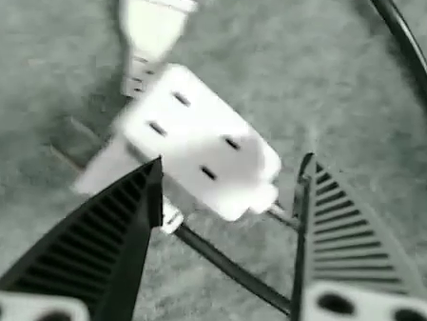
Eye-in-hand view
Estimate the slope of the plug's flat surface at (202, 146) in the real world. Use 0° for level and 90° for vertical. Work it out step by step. Normal (right, down, forward): x=-0.01, y=0.30, z=-0.95
Up: x=-0.02, y=0.30, z=-0.95
Result: 1 degree.
